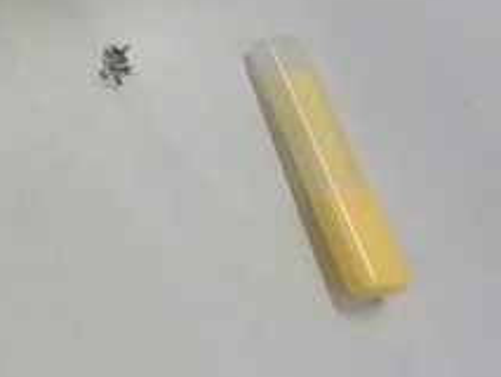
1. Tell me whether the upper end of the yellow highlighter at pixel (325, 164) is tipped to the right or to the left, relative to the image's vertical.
left
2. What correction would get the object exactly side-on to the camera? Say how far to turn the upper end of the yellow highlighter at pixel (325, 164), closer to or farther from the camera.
turn it 18 degrees closer to the camera
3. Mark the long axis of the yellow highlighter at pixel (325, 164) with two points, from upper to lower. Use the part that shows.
(271, 39) and (382, 296)
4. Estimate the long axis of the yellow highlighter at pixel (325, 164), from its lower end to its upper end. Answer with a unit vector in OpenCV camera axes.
[-0.31, -0.90, 0.31]
